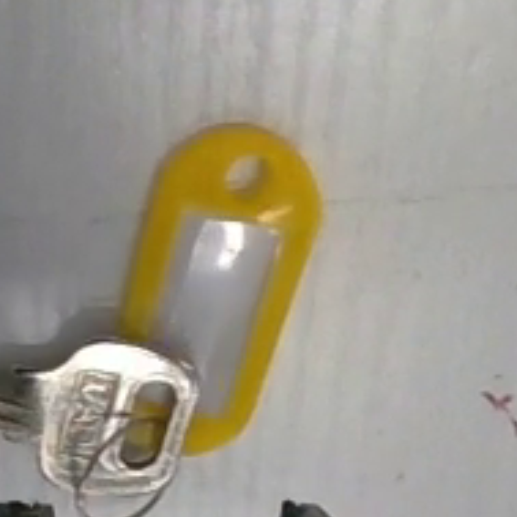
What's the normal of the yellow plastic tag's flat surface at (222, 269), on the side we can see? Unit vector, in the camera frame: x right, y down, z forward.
[0.21, 0.41, -0.89]

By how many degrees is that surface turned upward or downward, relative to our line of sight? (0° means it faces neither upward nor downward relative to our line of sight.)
Downward by 25 deg

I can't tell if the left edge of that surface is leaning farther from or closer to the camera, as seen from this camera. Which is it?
Closer to the camera

